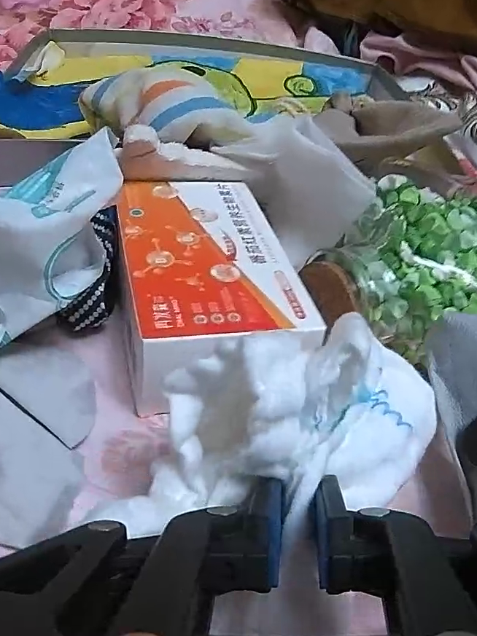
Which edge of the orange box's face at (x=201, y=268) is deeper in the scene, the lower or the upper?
The upper edge.
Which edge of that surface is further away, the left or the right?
The right edge.
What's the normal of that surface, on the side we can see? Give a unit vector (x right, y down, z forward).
x=0.17, y=-0.75, z=-0.64
